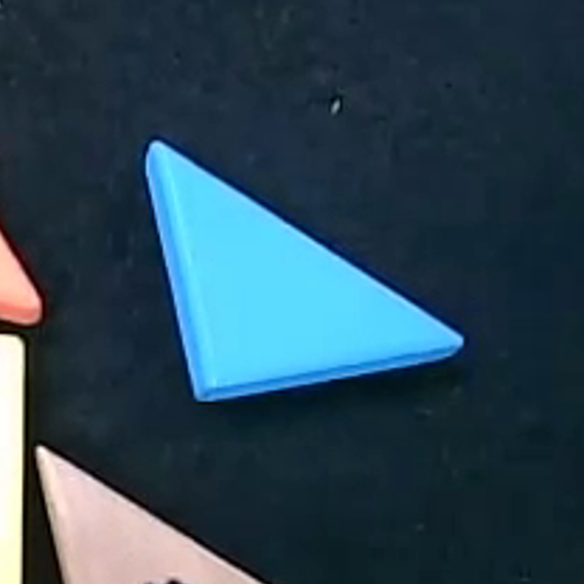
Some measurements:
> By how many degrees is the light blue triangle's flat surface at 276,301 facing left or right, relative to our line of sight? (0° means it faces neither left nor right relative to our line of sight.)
15 deg right.
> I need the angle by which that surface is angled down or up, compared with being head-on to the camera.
18 deg up.
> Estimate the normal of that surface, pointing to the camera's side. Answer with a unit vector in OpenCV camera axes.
[0.25, -0.31, -0.92]
